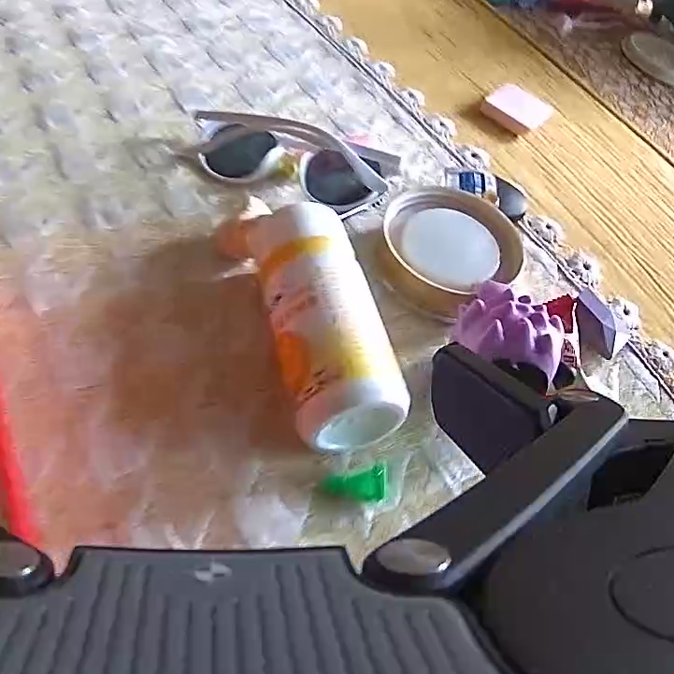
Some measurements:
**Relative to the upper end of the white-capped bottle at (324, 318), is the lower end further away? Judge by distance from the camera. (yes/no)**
no

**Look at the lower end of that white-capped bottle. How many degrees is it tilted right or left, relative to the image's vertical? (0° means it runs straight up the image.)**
right by 16 degrees

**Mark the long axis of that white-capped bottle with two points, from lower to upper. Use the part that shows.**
(361, 448) and (285, 188)

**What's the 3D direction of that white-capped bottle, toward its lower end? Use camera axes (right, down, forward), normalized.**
[0.25, 0.82, -0.52]

